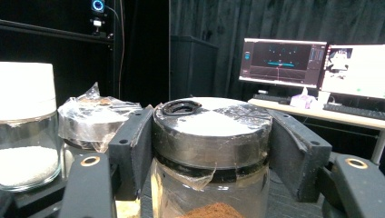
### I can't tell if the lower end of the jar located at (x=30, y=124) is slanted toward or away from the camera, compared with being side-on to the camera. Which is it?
away from the camera

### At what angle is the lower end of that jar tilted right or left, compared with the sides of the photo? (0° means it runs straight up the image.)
0°

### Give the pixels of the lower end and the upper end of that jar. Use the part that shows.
(x=30, y=189) and (x=29, y=61)

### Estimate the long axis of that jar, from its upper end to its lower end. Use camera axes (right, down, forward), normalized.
[-0.17, 0.96, 0.21]

